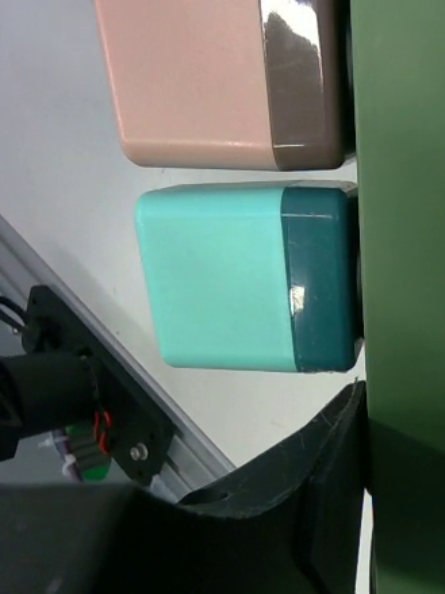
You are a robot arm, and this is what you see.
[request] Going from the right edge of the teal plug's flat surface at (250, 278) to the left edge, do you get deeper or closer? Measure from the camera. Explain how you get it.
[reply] Normal (right, down, forward): x=-0.44, y=0.29, z=-0.85
Result: Deeper.
